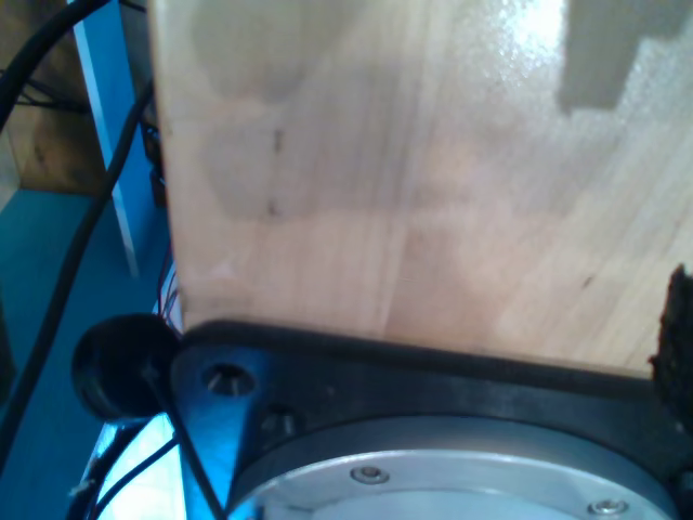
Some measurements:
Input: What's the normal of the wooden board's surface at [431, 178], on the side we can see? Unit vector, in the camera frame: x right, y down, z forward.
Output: [-0.08, 0.68, -0.73]
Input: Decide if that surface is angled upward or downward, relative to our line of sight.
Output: Down.
